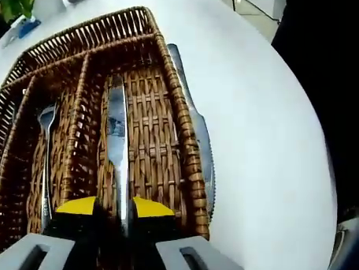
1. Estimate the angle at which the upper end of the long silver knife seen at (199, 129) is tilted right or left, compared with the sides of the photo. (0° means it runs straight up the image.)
left by 15°
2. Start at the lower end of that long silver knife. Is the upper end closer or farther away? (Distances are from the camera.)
farther away
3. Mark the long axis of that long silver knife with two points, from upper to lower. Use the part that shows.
(168, 44) and (214, 218)
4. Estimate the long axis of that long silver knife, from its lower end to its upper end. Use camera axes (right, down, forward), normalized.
x=-0.19, y=-0.89, z=0.42
